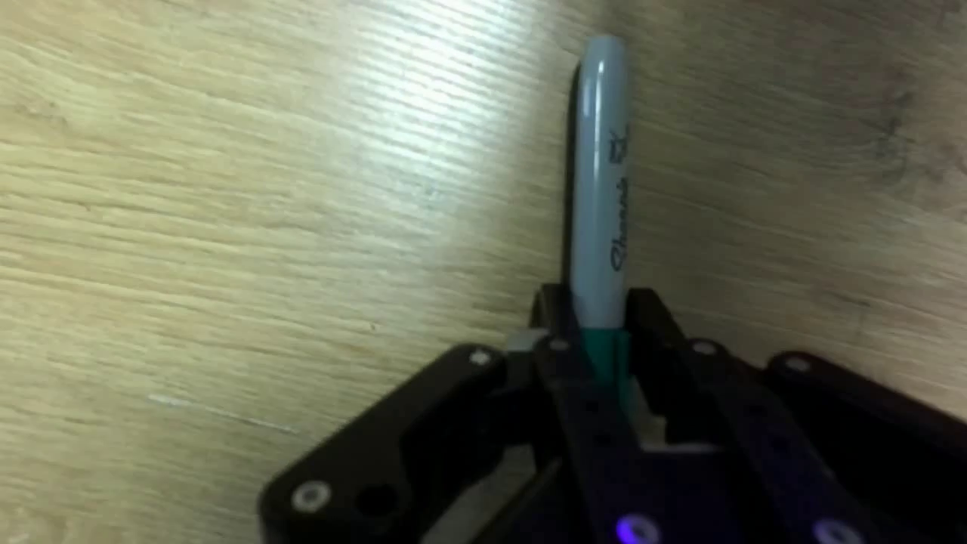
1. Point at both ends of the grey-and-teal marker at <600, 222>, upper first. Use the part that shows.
<600, 36> and <600, 397>
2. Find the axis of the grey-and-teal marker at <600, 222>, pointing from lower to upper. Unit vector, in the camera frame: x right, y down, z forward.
x=0.02, y=-1.00, z=0.09
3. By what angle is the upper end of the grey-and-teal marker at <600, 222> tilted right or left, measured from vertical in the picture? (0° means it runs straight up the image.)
0°.
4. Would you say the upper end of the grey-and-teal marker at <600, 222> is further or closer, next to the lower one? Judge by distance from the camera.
Further.
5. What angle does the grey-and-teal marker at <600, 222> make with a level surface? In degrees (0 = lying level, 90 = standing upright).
5°.
